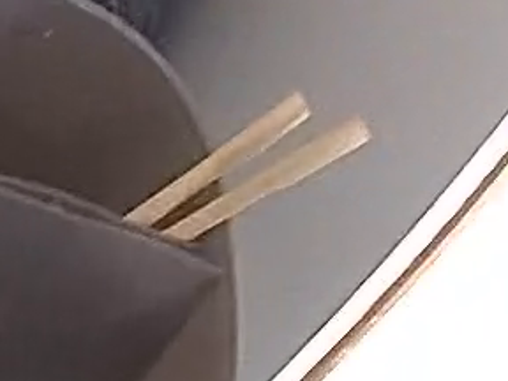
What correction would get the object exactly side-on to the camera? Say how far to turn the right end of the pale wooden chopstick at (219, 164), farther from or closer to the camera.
Turn it closer to the camera by 5 degrees.
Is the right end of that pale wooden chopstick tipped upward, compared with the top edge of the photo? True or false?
True.
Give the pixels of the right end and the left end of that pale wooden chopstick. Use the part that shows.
(306, 102) and (129, 226)
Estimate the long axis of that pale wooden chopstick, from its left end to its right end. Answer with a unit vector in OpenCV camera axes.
x=0.83, y=-0.55, z=0.10
